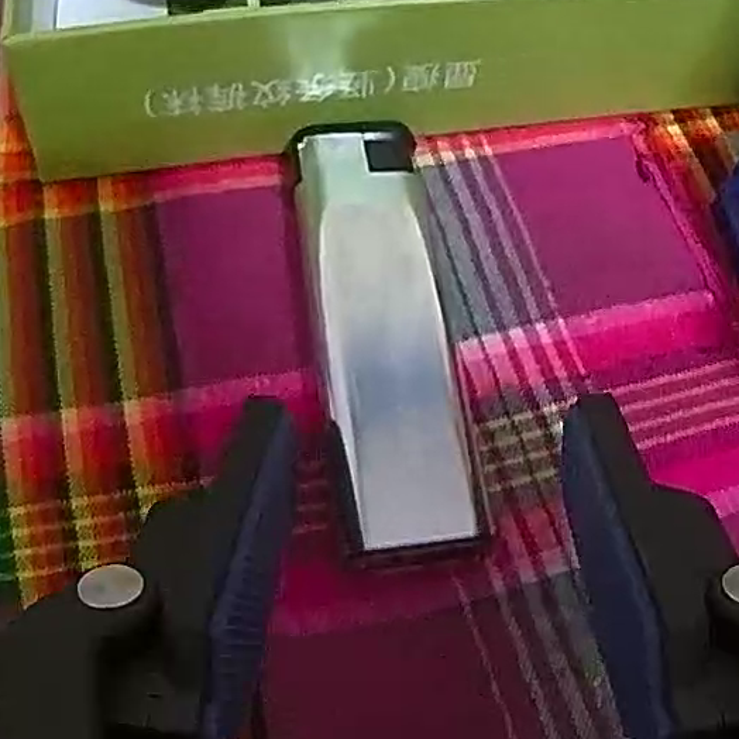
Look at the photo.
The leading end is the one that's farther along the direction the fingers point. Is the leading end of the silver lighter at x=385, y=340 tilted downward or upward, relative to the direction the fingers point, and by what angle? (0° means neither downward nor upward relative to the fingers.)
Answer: 39° up.
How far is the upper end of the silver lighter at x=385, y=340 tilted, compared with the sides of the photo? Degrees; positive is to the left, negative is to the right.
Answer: 10
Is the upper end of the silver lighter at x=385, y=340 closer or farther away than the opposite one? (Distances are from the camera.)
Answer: Farther away.
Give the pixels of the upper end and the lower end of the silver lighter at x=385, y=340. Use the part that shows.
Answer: x=347, y=121 and x=424, y=557
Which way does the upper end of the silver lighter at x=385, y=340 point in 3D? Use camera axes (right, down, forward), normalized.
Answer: [-0.15, -0.90, 0.40]
